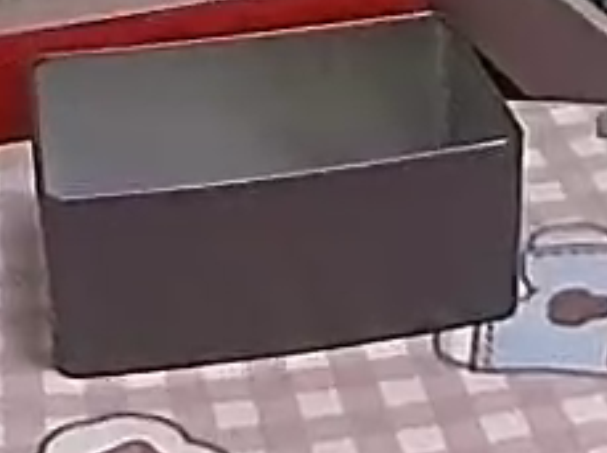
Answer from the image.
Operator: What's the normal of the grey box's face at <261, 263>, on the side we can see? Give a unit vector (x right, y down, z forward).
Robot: (0.20, 0.53, -0.83)
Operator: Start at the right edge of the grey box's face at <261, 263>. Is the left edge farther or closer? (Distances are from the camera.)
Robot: closer
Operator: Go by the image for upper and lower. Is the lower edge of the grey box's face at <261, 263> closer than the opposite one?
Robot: no
